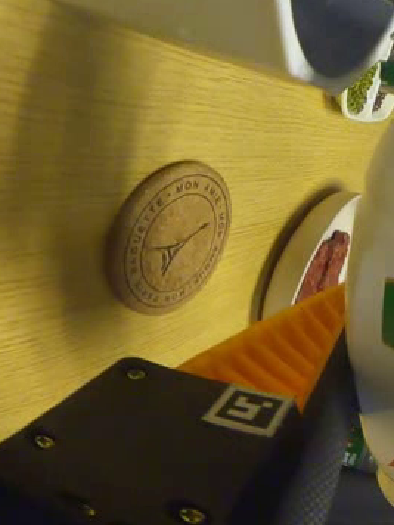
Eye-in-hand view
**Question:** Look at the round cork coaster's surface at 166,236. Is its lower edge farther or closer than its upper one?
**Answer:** Farther

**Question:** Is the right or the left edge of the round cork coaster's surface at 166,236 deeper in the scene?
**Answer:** Right

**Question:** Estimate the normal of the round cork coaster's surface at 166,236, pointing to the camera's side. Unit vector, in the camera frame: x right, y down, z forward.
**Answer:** x=0.79, y=0.37, z=-0.49

